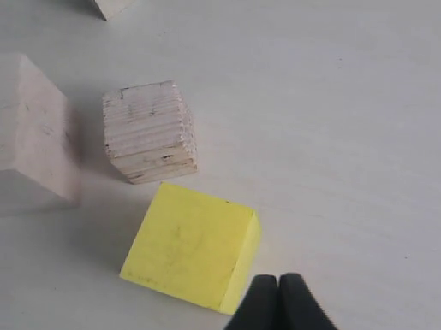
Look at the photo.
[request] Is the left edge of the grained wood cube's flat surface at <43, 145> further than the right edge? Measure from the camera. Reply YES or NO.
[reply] NO
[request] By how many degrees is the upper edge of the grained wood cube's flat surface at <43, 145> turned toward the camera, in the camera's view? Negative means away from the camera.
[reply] 8
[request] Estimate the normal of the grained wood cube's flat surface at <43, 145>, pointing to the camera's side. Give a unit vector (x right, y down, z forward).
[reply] (0.97, 0.09, -0.20)
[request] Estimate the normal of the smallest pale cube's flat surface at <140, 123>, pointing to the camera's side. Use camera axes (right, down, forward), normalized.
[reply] (-0.16, -0.38, -0.91)
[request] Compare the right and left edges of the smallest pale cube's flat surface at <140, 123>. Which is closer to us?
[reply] the right edge
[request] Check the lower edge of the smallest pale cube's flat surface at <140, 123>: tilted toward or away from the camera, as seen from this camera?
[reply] toward
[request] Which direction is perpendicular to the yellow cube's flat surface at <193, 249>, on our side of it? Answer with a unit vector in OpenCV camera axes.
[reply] (-0.16, -0.38, -0.91)
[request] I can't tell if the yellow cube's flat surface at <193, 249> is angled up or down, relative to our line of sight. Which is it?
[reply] up
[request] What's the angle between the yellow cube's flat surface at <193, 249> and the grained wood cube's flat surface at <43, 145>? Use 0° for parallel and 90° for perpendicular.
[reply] 90°
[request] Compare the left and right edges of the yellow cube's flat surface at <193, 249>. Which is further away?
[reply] the left edge
